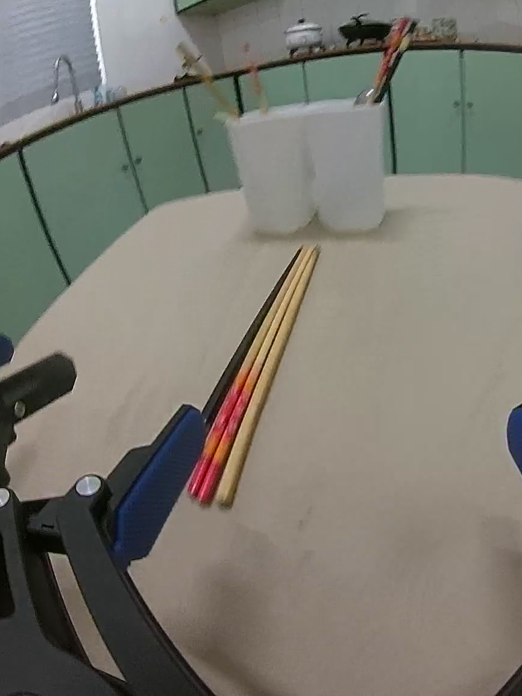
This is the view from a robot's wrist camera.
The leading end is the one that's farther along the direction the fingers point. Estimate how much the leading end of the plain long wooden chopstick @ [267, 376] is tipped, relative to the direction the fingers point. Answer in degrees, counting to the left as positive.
-7

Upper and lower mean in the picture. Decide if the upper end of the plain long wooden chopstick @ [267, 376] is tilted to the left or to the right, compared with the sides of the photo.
Right

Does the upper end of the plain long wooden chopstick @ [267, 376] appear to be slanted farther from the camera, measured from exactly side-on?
Yep

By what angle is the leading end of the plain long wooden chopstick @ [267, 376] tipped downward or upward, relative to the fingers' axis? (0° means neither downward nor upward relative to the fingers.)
22° up

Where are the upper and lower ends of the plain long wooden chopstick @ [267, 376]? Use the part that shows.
[318, 248] and [221, 505]

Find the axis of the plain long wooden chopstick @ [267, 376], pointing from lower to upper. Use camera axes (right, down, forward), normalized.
[0.30, -0.68, 0.67]

